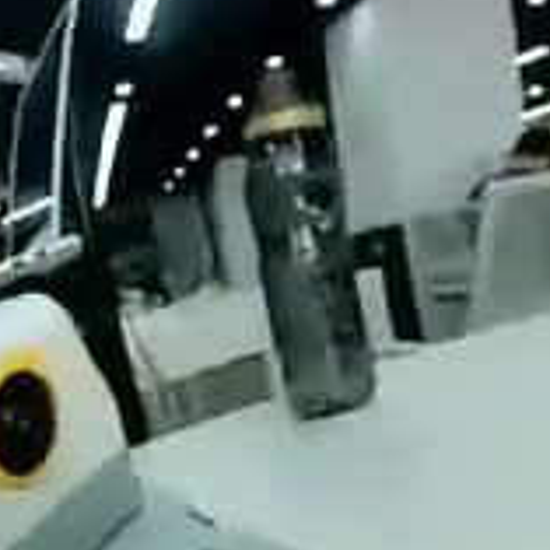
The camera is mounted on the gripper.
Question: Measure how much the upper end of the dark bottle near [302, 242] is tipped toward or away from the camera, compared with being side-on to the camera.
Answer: away from the camera by 4°

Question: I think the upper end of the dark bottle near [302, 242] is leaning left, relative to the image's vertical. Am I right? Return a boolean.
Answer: true

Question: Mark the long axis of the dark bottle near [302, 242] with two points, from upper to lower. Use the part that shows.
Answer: [281, 69] and [335, 414]

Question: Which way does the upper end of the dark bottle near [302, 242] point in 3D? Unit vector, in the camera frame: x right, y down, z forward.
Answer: [-0.19, -0.98, 0.03]

